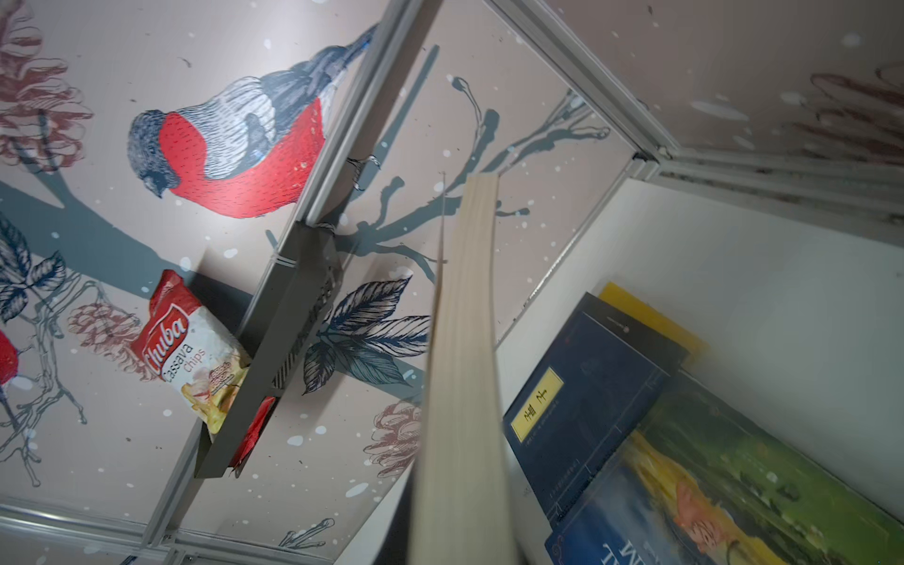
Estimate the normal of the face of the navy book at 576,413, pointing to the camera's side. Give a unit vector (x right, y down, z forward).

(-0.81, -0.44, -0.38)

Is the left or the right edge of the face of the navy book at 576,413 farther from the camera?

left

